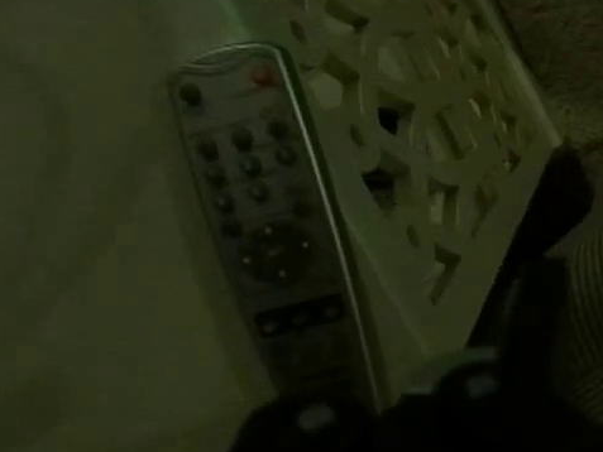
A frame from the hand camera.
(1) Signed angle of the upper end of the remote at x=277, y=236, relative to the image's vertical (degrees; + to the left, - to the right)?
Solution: 18
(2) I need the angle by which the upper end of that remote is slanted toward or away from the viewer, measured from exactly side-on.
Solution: 4 deg toward
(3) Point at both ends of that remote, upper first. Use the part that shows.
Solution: x=215, y=49 and x=338, y=419
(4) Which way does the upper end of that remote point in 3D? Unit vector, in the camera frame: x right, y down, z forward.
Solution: [-0.30, -0.95, -0.06]
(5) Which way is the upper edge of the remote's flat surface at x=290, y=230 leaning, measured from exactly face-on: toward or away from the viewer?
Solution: toward
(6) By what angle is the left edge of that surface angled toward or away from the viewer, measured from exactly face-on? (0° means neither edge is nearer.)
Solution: 20 deg away
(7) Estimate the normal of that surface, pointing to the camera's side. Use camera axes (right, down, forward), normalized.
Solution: [-0.32, 0.16, -0.93]
